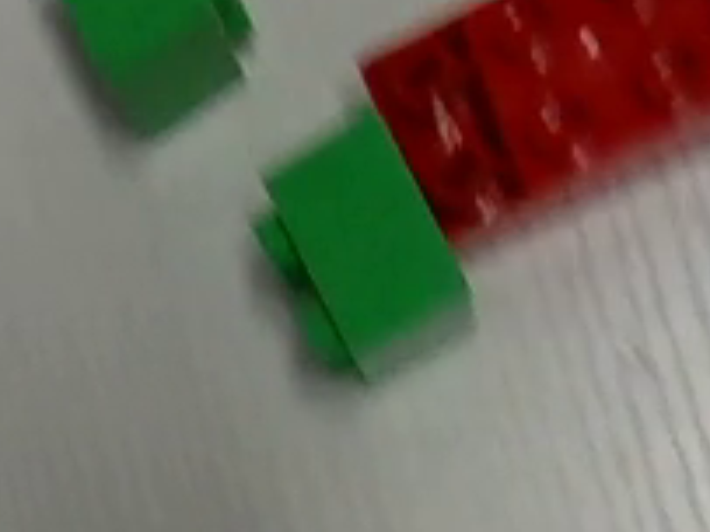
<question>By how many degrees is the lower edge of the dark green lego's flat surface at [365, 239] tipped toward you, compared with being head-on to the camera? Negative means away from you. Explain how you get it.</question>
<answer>Normal (right, down, forward): [-0.12, -0.23, -0.96]
Result: 14</answer>
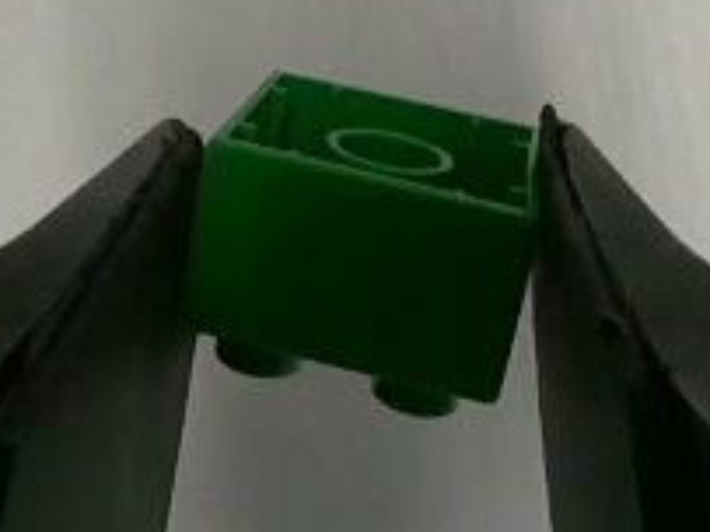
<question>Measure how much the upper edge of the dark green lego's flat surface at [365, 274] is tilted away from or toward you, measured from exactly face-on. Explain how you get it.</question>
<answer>Normal (right, down, forward): [-0.22, 0.36, -0.91]
Result: 22 deg toward me</answer>
